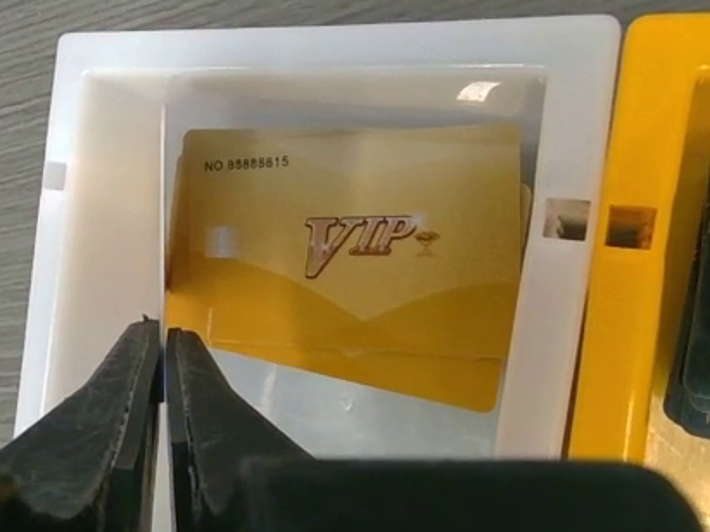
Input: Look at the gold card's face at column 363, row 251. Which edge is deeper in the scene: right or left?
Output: Left
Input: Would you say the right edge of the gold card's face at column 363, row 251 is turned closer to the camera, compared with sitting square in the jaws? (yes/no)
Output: Yes
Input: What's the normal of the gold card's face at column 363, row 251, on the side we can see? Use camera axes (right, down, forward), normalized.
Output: x=-0.28, y=0.00, z=-0.96
